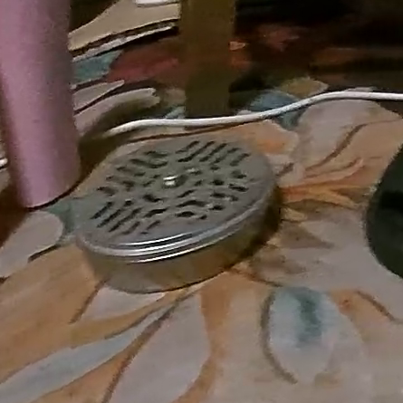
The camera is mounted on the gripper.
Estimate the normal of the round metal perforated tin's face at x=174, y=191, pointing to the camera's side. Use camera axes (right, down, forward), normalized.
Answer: (-0.12, -0.83, -0.55)
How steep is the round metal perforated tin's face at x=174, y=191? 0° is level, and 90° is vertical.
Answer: 2 degrees
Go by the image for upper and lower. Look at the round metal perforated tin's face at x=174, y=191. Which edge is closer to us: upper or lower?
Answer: The lower edge
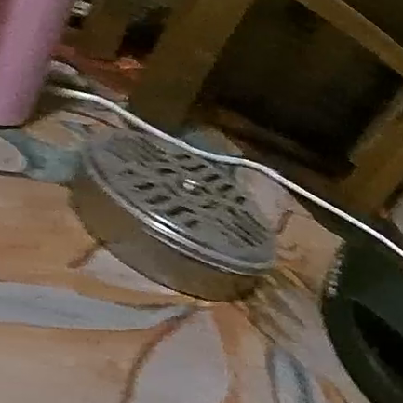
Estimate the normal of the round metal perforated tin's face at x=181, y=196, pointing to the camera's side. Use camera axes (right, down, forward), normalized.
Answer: (0.51, -0.77, -0.39)
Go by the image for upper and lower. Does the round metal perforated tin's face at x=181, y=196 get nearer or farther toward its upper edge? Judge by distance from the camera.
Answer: Farther
